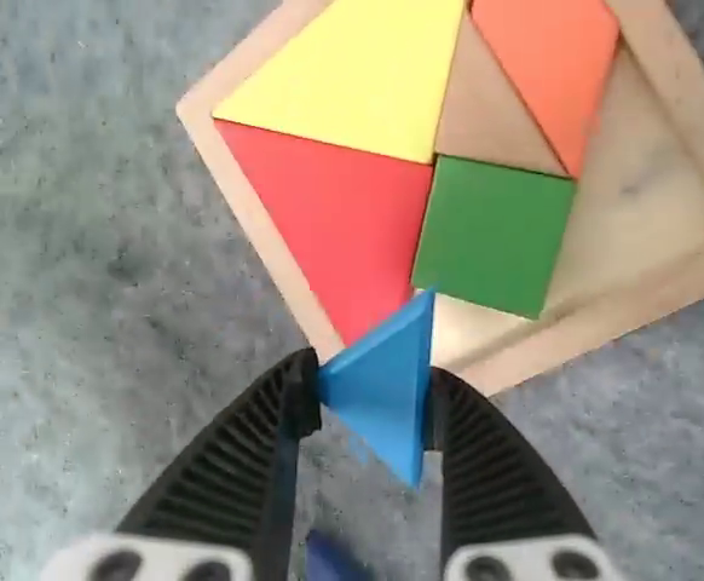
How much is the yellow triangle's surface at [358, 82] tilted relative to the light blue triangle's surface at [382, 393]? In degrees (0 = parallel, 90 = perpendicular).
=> 9°
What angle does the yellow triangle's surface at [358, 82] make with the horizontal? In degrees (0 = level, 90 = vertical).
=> 7°
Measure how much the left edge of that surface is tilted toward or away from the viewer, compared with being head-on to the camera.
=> 24° away
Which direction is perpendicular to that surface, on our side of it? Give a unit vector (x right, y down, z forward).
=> [-0.42, 0.25, -0.87]
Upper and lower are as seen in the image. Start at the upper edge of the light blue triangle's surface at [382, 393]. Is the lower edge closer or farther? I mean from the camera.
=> farther
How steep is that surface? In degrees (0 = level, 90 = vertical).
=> 15°
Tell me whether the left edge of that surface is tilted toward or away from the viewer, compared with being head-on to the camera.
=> away
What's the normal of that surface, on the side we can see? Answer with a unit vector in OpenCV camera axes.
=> [-0.30, 0.34, -0.89]
